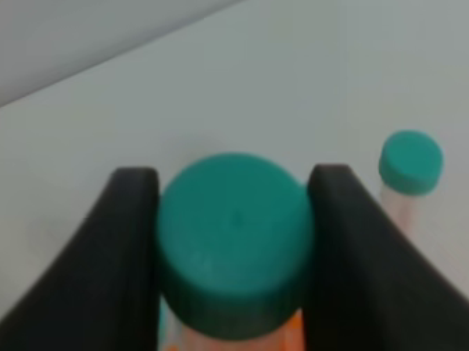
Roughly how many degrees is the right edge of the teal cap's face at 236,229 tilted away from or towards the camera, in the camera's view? Away from the camera by 2°
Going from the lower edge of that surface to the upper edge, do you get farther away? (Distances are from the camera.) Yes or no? Yes
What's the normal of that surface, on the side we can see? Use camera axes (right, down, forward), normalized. (0.03, -0.60, -0.80)
